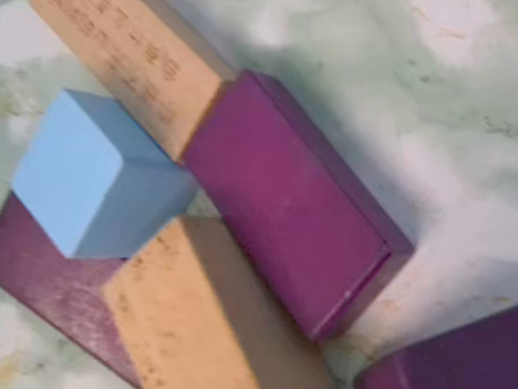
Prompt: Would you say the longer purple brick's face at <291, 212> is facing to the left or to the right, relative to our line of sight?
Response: Left.

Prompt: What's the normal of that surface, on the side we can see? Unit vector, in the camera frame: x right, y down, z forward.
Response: (-0.56, -0.07, -0.82)

